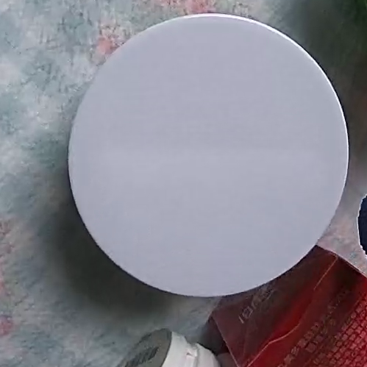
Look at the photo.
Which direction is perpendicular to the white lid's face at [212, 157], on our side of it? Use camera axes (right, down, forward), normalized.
[0.13, 0.15, -0.98]
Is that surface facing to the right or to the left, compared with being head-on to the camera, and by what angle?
right by 11 degrees
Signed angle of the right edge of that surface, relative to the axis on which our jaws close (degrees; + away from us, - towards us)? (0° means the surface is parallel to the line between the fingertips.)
5
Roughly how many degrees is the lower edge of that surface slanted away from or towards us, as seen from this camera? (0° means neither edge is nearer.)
away by 5 degrees
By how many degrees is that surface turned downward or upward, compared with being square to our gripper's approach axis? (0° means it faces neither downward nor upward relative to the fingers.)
up by 22 degrees
